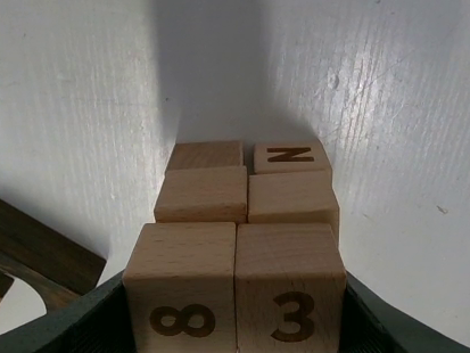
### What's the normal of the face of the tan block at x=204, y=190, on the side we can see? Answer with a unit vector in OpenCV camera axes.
(-0.07, -0.89, -0.45)

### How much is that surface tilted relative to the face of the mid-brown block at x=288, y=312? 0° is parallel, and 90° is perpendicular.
83 degrees

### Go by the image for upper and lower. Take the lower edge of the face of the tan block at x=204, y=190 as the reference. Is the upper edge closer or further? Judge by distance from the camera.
further

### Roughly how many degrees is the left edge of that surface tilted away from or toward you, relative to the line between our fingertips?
3 degrees away from me

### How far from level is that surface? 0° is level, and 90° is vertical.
89 degrees

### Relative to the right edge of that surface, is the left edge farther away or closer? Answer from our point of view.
farther away

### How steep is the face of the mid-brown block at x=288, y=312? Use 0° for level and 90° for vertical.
6 degrees

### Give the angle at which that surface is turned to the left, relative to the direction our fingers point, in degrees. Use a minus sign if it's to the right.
-1

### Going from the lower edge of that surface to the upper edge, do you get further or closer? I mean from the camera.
closer

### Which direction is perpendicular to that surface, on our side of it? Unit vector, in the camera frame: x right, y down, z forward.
(-0.05, 0.34, -0.94)

